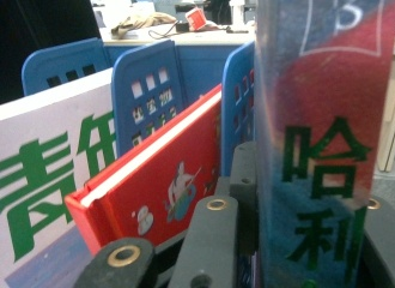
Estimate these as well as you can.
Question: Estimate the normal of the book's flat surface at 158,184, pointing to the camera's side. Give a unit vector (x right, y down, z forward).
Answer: (0.86, 0.16, -0.49)

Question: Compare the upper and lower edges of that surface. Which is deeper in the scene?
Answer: The lower edge

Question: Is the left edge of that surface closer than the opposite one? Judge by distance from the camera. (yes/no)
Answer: Yes

